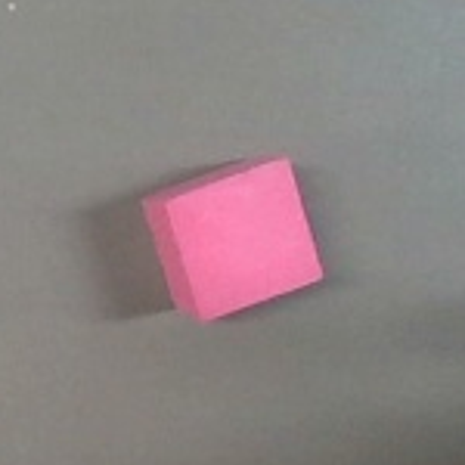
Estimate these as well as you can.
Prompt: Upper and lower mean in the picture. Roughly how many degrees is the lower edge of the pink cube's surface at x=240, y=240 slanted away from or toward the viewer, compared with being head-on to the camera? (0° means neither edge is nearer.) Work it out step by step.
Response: Normal (right, down, forward): x=0.17, y=0.02, z=-0.99
Result: Away by 1°

